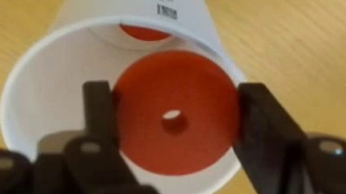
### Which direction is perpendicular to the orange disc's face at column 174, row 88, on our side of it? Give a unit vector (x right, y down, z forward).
(0.13, 0.19, -0.97)

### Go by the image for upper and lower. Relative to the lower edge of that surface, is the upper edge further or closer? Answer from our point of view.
closer

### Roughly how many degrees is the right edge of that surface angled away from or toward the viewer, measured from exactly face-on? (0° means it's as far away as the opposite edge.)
away by 8 degrees

